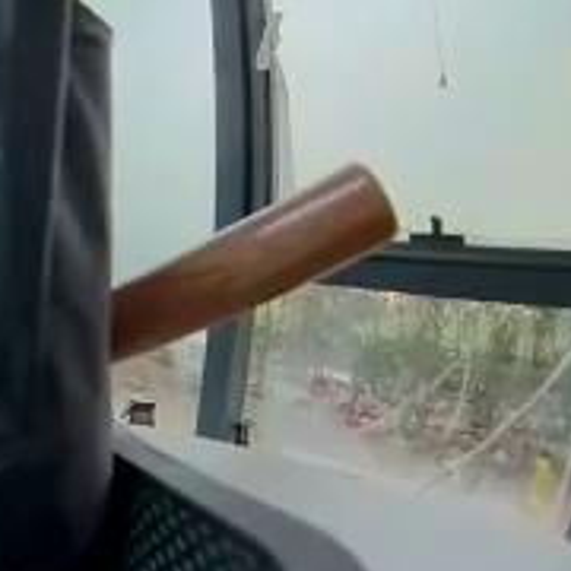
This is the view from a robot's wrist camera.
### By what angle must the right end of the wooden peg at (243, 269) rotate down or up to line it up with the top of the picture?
turn it down by 26 degrees

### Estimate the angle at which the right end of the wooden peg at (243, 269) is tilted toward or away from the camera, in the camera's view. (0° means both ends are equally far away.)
toward by 7 degrees

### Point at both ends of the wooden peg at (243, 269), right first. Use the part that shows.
(387, 192) and (105, 333)

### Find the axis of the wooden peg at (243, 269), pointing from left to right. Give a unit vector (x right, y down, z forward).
x=0.90, y=-0.44, z=-0.06

